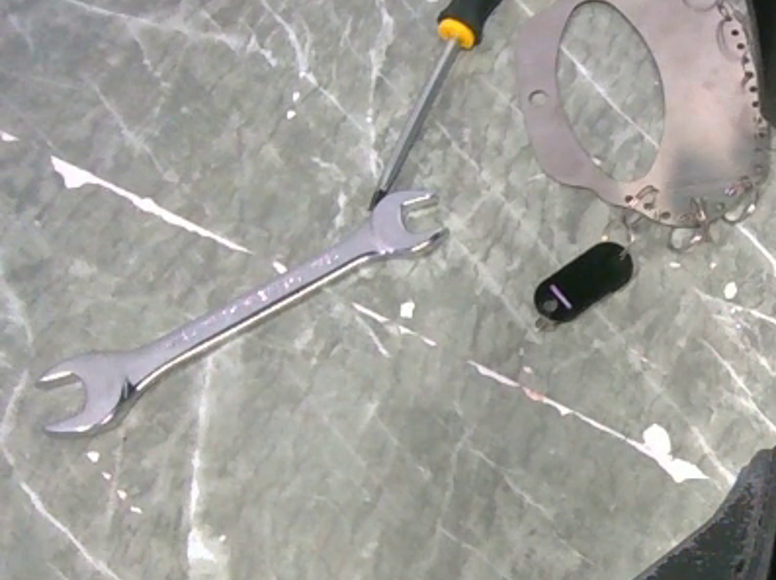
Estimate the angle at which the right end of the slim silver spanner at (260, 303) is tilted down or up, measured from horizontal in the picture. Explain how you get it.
Ends: right (440, 205); left (37, 422)
Result: 28 degrees up

